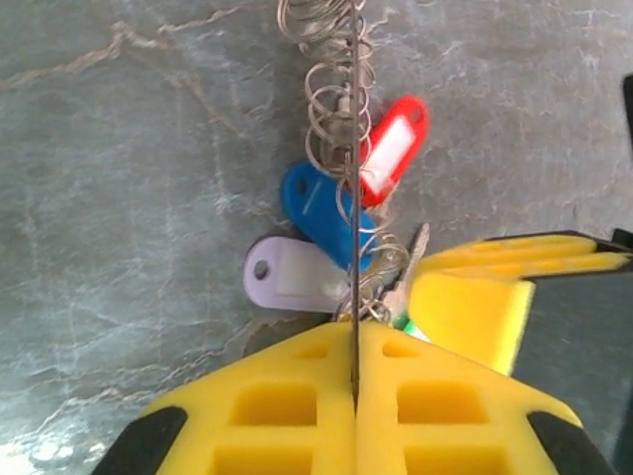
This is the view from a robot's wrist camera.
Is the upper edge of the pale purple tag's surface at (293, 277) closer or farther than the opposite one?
Closer.

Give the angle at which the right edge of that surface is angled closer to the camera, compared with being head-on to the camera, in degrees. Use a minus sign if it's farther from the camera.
-41

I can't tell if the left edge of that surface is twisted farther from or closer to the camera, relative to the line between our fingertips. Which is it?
Closer to the camera.

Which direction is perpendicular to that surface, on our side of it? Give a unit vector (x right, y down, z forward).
(0.68, 0.13, -0.72)

